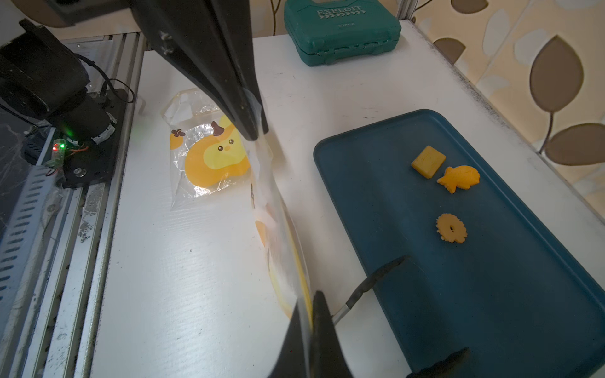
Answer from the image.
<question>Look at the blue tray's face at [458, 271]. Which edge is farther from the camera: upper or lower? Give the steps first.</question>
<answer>Normal (right, down, forward): [0.02, -0.49, -0.87]
Result: the upper edge</answer>
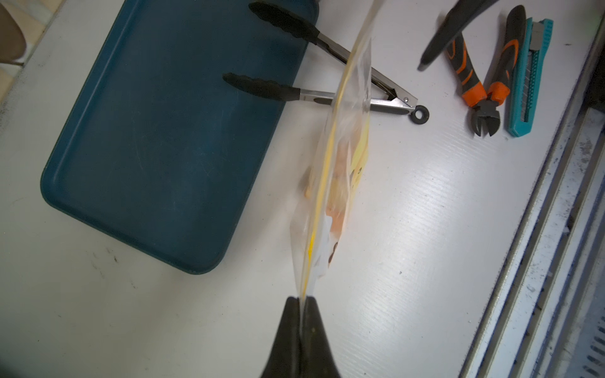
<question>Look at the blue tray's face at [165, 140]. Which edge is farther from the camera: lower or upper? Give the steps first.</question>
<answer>Normal (right, down, forward): [-0.06, -0.11, -0.99]
Result: the upper edge</answer>
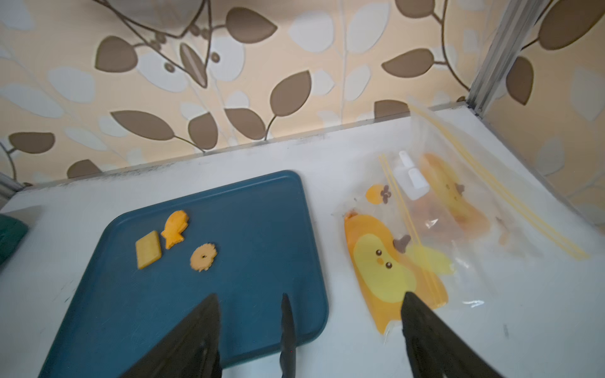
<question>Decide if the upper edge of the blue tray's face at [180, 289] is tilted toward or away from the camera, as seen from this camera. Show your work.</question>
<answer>Normal (right, down, forward): [-0.16, -0.62, -0.77]
Result: away from the camera</answer>
